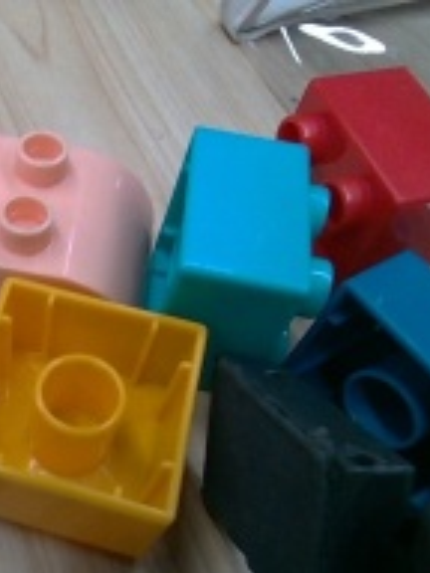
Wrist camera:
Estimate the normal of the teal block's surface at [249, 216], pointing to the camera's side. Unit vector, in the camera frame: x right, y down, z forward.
(0.26, -0.58, -0.77)
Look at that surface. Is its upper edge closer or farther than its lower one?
farther
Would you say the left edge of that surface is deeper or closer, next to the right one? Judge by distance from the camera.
closer
